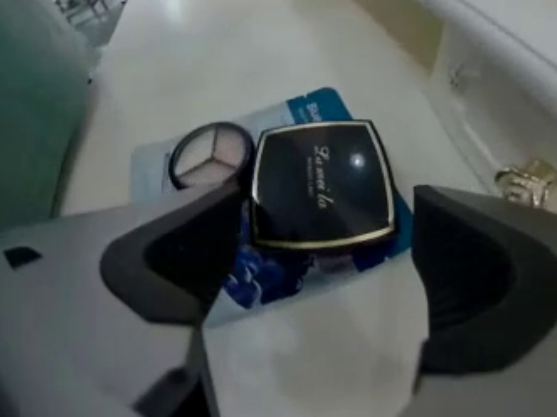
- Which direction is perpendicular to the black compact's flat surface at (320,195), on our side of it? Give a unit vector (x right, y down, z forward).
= [-0.20, -0.28, -0.94]
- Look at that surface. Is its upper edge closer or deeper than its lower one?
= deeper
